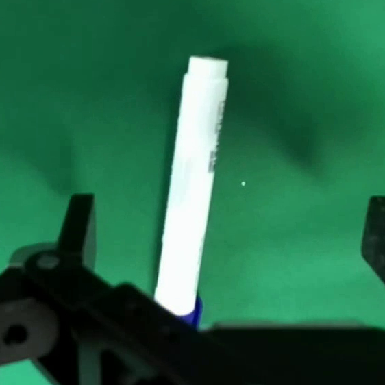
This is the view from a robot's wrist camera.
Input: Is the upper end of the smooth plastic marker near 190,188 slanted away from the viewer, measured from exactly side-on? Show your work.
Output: Ends: upper 209,57; lower 171,322
Axis, lower to upper (right, down, forward): x=0.14, y=-0.93, z=-0.35
Result: No
